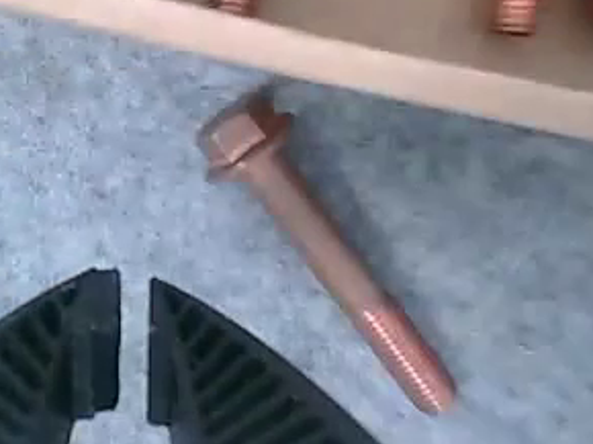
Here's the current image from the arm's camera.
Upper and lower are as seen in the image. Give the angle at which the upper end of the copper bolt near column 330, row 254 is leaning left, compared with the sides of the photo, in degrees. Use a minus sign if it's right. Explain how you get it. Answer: Ends: upper column 222, row 112; lower column 447, row 408
Result: 37
